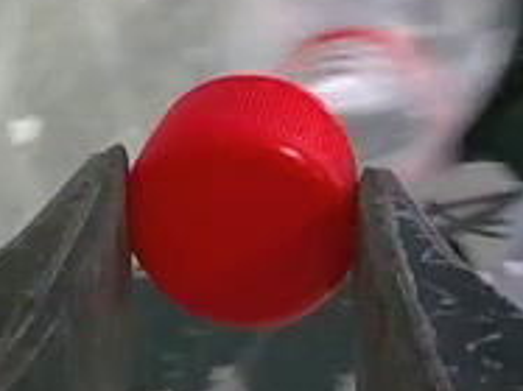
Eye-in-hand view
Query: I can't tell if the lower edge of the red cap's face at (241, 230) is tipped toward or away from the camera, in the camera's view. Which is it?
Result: Away.
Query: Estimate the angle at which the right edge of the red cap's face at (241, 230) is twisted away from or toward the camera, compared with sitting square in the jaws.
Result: Toward by 3°.
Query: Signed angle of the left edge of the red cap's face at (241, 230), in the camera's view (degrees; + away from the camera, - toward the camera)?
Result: 8
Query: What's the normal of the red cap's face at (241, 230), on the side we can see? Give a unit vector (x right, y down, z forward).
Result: (-0.10, 0.51, -0.85)
